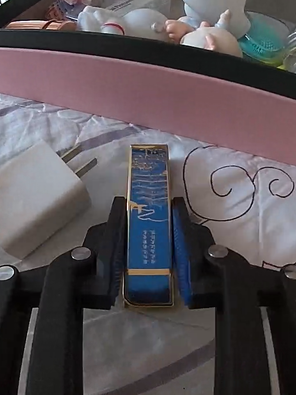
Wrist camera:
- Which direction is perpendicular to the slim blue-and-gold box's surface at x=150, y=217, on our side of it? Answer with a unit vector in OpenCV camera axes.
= x=0.00, y=-0.48, z=-0.88
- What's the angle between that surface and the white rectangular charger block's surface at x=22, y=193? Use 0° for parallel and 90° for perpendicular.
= 8 deg
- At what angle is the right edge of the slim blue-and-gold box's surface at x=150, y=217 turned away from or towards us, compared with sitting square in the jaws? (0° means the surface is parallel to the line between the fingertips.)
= 1 deg towards us
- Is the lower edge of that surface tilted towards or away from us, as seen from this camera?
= towards us
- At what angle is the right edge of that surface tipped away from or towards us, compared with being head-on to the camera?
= 0 deg
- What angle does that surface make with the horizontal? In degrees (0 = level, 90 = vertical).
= 4 deg
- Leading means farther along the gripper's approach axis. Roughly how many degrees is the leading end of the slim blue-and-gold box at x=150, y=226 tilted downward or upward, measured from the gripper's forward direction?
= 34 deg upward
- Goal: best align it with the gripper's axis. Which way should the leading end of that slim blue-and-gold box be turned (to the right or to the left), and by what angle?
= 0 deg
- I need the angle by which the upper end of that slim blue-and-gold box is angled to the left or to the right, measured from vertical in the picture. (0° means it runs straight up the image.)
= 1 deg to the left
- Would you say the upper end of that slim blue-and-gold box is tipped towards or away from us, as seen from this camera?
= away from us
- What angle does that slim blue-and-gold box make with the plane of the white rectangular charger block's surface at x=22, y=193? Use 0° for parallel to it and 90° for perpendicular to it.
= 6 deg
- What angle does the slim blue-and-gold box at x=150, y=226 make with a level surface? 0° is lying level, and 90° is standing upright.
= 3 deg
